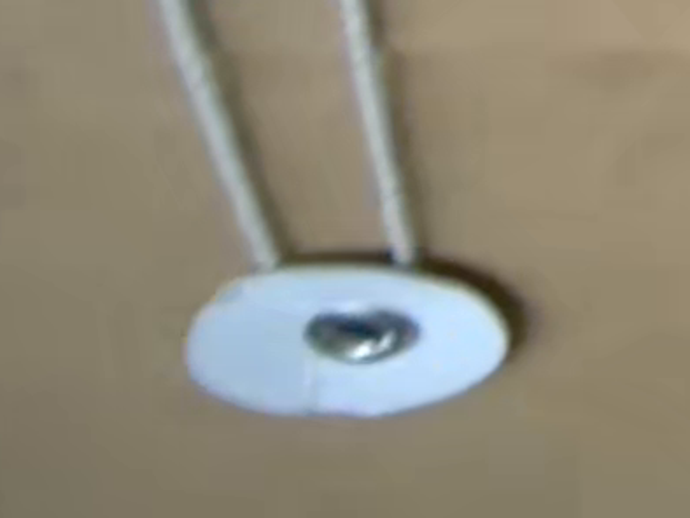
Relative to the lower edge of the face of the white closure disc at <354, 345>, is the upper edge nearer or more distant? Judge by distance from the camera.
Nearer.
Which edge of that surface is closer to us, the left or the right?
The right edge.
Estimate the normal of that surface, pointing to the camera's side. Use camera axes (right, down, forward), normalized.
(-0.38, 0.84, -0.37)
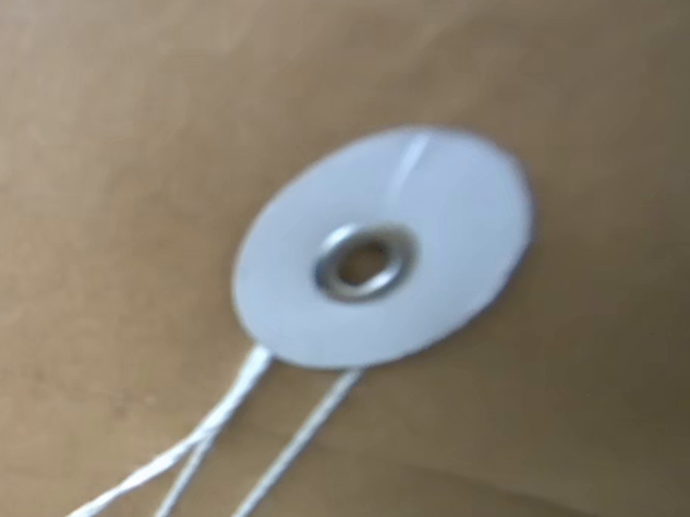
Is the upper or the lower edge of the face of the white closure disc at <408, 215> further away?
The lower edge.
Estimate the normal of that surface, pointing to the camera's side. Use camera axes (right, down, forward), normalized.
(0.23, 0.35, -0.91)
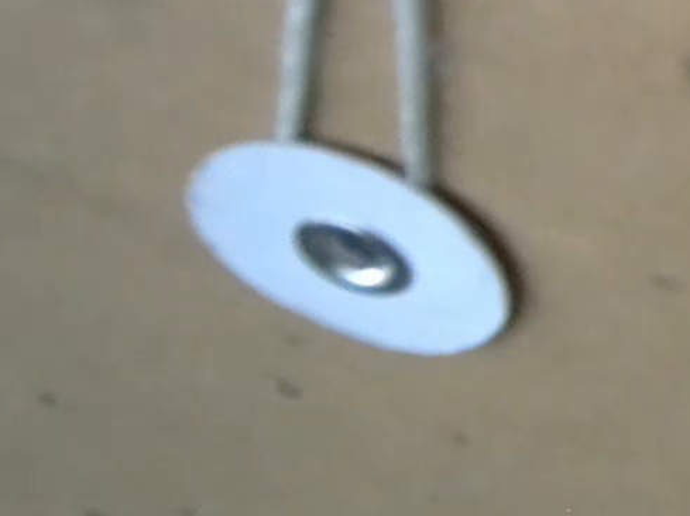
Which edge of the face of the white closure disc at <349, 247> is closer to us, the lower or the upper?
The upper edge.
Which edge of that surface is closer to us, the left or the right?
The right edge.
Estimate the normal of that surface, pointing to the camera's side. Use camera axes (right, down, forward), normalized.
(-0.55, 0.73, -0.41)
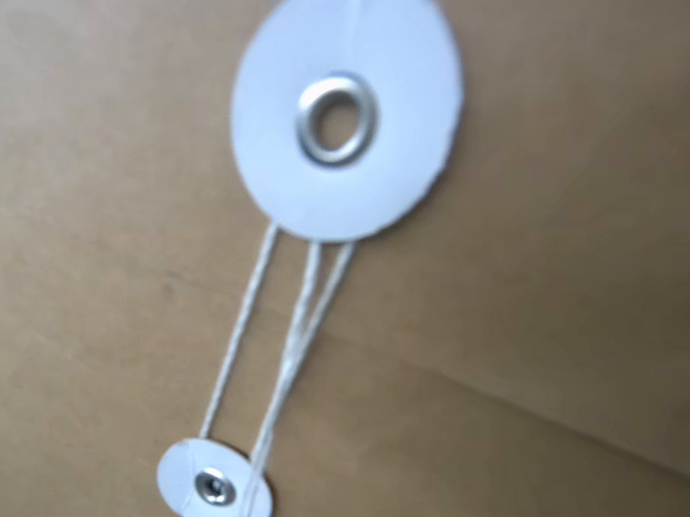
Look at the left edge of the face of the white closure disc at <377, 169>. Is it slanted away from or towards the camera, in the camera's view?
Away from the camera.
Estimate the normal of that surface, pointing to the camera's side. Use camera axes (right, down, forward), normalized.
(-0.22, 0.21, -0.95)
